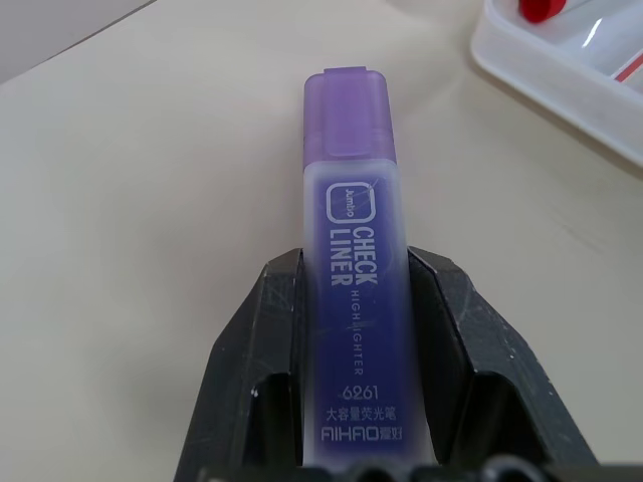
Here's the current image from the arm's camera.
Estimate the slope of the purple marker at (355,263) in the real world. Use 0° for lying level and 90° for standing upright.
1 degree
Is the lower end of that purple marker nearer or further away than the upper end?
Nearer
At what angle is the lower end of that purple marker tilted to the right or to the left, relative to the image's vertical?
To the right by 3 degrees
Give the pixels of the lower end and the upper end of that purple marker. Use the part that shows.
(367,469) and (344,68)
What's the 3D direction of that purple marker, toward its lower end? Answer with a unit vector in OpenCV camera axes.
(0.02, 0.91, -0.41)
